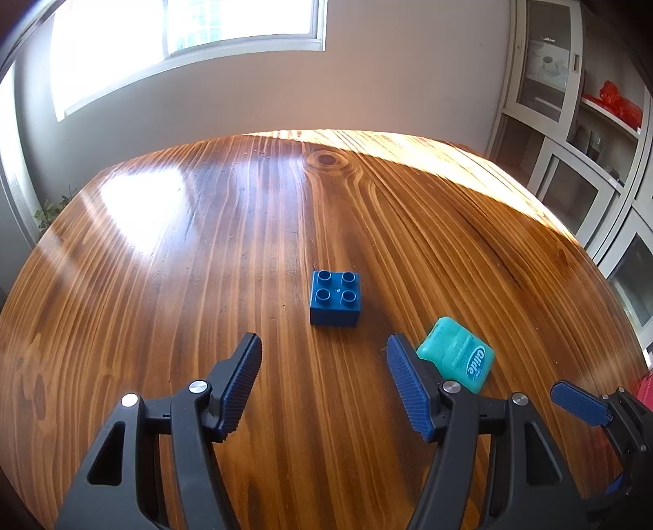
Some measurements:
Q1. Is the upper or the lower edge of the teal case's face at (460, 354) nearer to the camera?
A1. lower

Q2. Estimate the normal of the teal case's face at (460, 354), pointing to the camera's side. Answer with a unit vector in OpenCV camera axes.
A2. (0.04, -0.70, -0.72)

